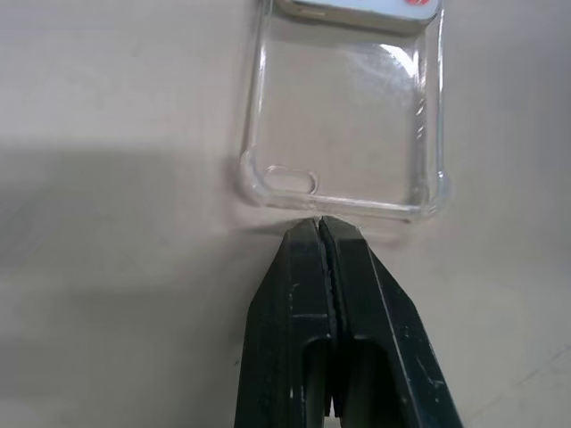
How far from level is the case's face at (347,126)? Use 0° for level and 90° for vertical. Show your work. Normal (right, down, forward): [0.11, -0.19, -0.97]
Up: [0.10, -0.22, -0.97]
Result: 2°.
